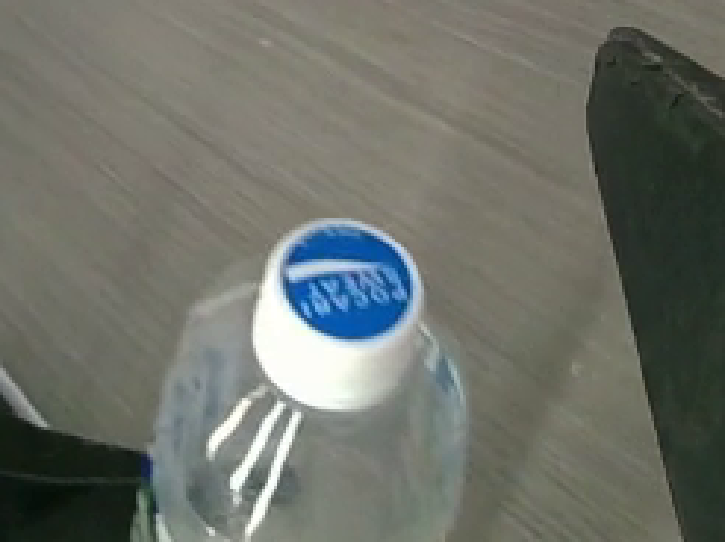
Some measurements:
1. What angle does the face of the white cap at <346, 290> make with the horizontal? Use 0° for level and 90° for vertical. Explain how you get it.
Normal (right, down, forward): [0.15, -0.56, -0.82]
Up: [-0.62, -0.07, -0.79]
Result: 54°
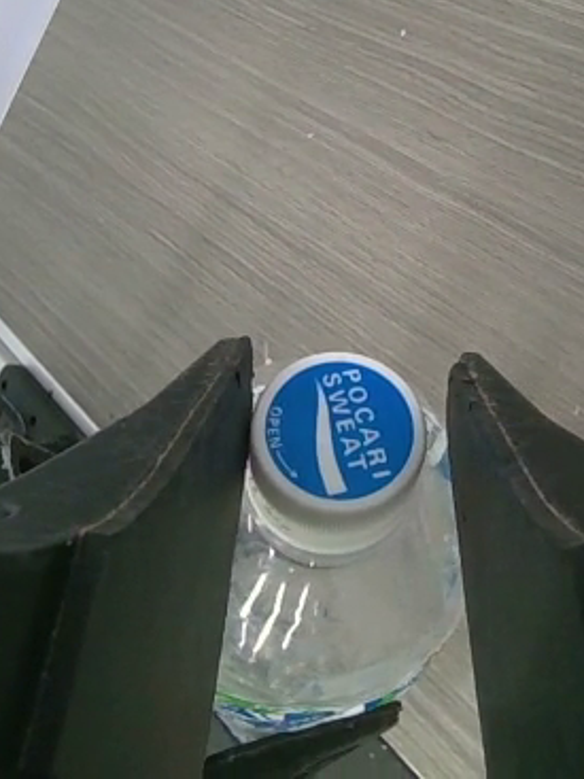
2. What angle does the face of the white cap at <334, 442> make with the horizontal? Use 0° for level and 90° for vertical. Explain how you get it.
Normal (right, down, forward): [0.00, -0.50, -0.86]
Up: [-0.60, -0.04, -0.80]
Result: 45°
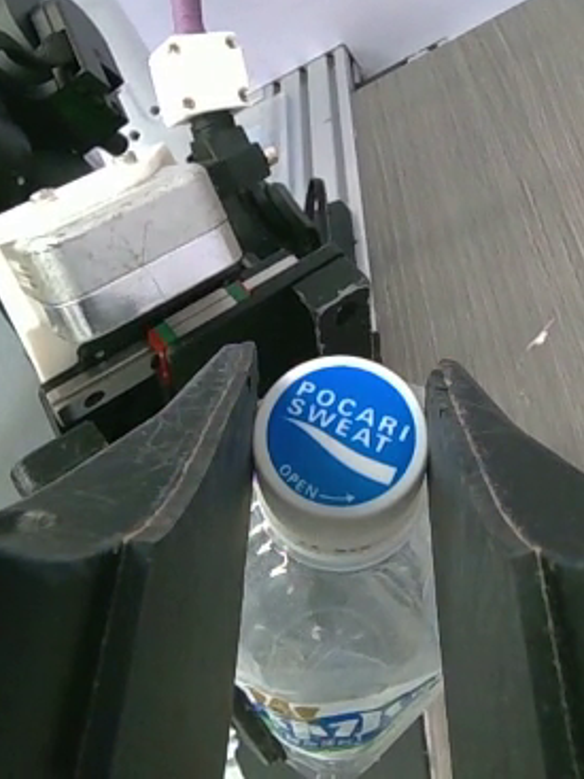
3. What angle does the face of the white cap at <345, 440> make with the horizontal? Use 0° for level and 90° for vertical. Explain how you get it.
Normal (right, down, forward): [-0.02, -0.33, -0.94]
Up: [-0.56, -0.47, -0.68]
Result: 36°
